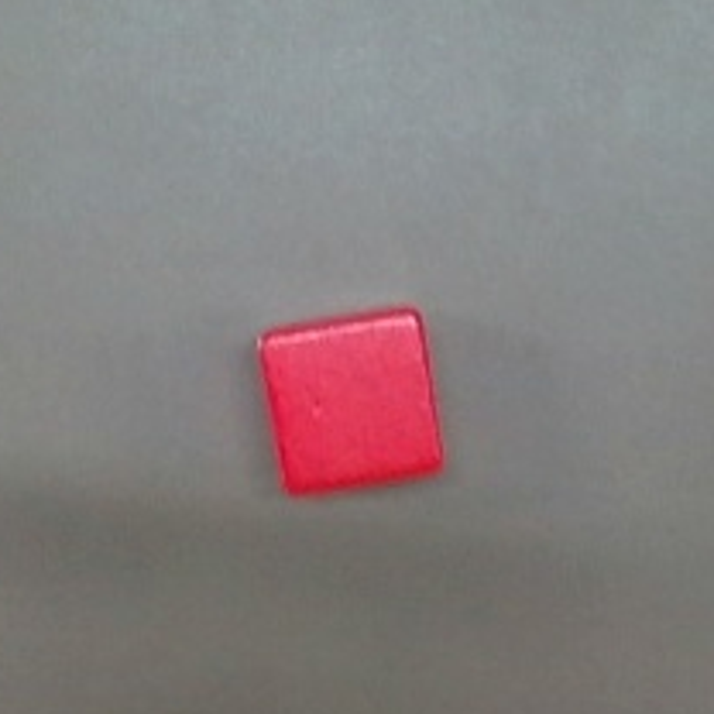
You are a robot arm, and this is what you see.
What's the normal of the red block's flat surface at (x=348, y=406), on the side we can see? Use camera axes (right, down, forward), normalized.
x=0.03, y=0.07, z=-1.00
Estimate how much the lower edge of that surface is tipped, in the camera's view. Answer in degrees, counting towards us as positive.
-6
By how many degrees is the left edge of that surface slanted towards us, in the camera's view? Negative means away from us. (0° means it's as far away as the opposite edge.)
1
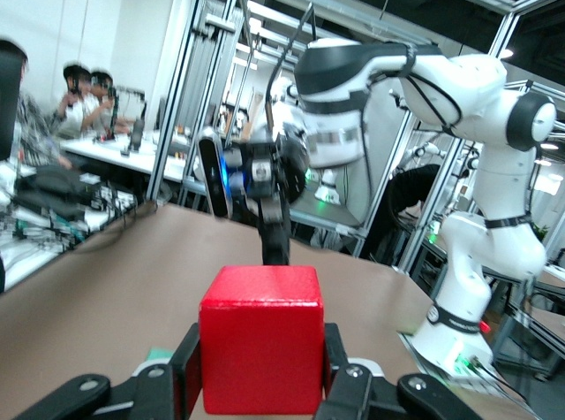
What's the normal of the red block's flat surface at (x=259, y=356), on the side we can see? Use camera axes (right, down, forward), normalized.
x=-0.01, y=0.08, z=-1.00
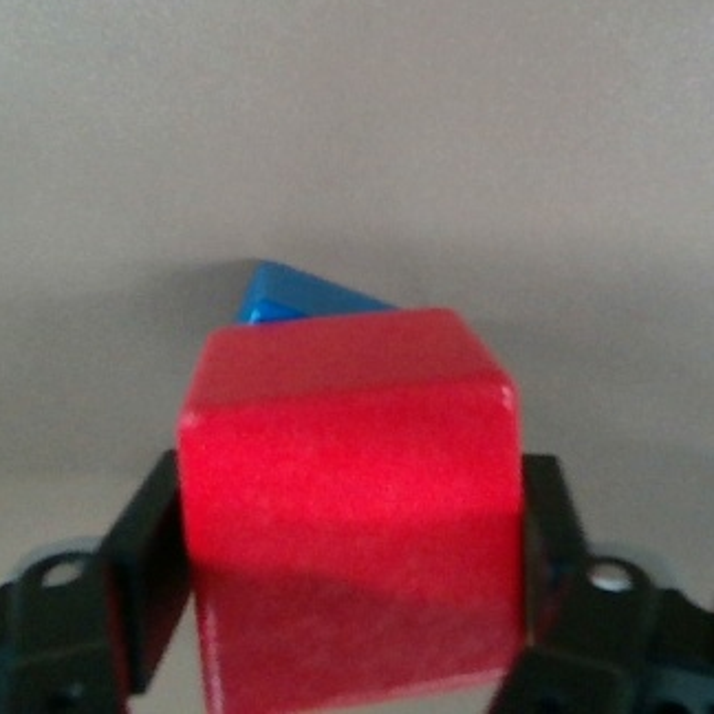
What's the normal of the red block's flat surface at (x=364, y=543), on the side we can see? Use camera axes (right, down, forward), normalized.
x=0.04, y=0.25, z=-0.97
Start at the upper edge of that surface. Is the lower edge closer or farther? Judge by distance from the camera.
farther
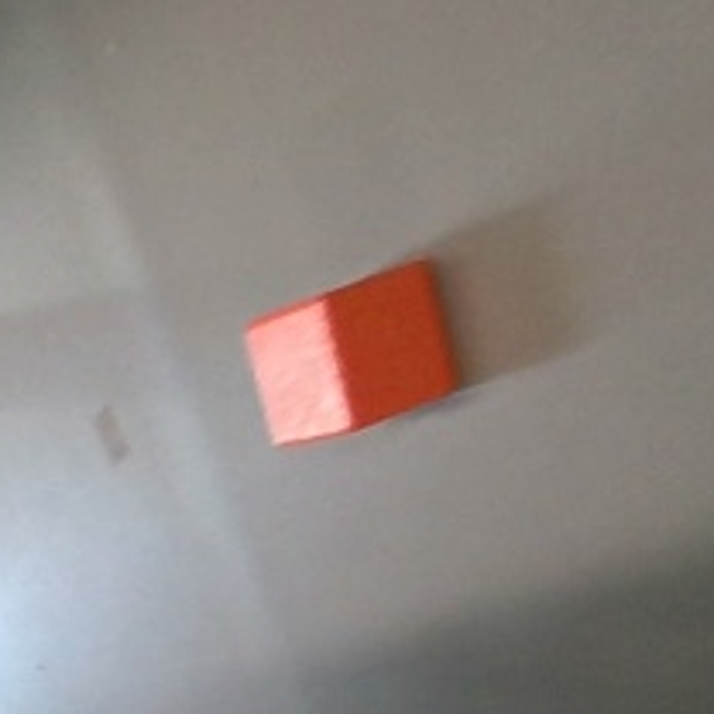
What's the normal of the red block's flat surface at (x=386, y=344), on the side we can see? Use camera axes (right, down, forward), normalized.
x=0.57, y=-0.14, z=-0.81
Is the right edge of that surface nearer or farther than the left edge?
farther
